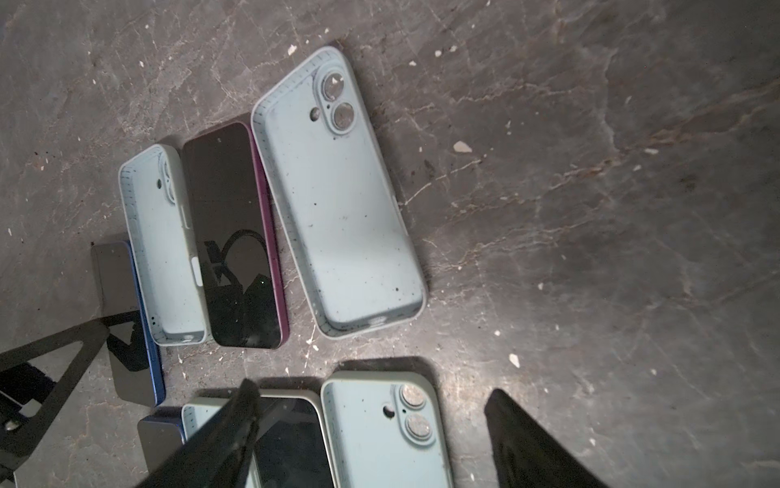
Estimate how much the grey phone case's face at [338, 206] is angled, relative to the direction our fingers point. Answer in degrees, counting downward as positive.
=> -20
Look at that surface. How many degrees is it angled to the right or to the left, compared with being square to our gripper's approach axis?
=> 24° left
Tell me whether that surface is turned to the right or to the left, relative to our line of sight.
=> Left
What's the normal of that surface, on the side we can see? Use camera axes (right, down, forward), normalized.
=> [-0.33, 0.10, -0.94]
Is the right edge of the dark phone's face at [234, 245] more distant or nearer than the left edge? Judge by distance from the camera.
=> Nearer
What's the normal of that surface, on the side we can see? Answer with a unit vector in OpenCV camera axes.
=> [-0.32, 0.11, -0.94]
